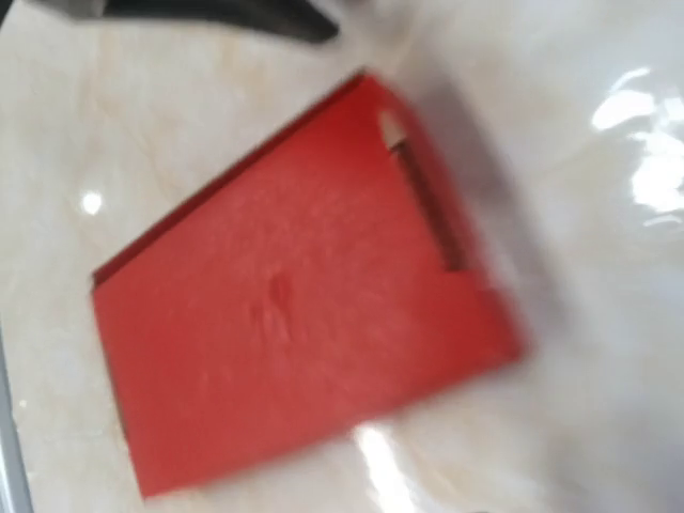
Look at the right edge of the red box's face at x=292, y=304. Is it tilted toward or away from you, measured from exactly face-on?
toward

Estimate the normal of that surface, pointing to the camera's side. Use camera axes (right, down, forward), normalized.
(-0.46, -0.09, -0.88)

